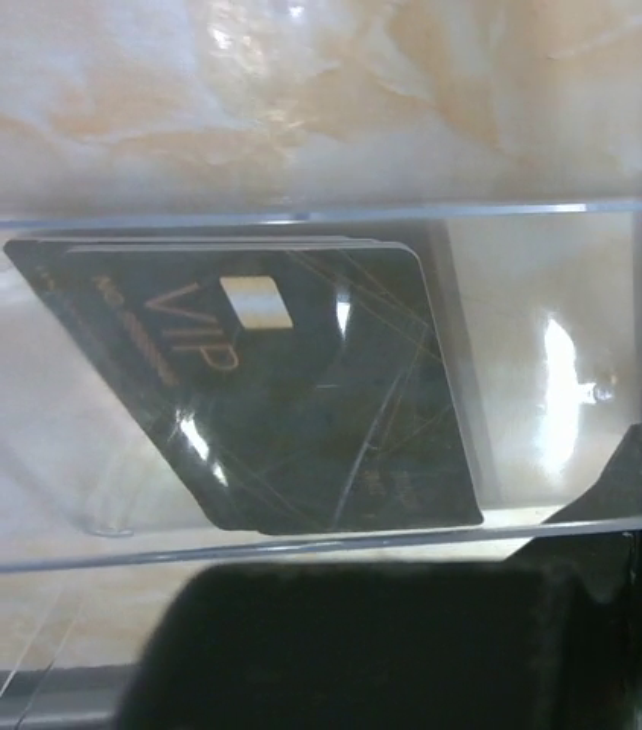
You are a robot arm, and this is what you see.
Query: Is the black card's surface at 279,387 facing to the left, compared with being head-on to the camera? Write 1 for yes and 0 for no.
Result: 1
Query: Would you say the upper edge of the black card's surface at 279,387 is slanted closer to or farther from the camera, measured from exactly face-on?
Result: closer
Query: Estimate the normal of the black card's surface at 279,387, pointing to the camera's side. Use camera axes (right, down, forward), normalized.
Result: (-0.24, 0.67, -0.70)
